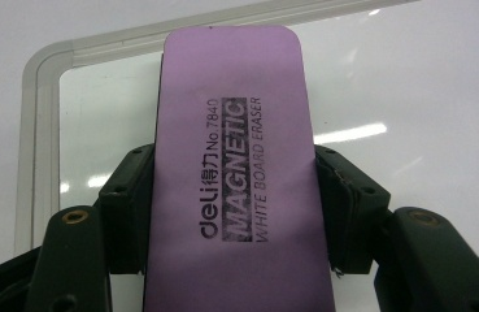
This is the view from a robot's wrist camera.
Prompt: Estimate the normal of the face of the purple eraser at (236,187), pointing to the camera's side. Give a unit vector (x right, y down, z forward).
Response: [0.10, -0.34, -0.94]

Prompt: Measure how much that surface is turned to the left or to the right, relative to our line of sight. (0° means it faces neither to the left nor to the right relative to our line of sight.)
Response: to the right by 5°

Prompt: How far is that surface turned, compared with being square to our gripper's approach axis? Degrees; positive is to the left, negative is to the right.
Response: 1

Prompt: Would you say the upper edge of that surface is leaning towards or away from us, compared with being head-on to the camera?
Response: away from us

